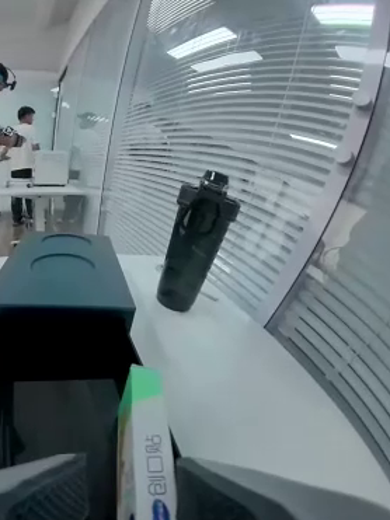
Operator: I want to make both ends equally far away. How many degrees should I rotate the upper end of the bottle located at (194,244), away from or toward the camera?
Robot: turn it 21 deg away from the camera
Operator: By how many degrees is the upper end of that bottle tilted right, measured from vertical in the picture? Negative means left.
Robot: 19
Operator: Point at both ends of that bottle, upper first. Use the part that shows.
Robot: (218,172) and (171,309)
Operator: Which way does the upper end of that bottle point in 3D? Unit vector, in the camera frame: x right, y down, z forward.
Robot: x=0.32, y=-0.87, z=-0.38
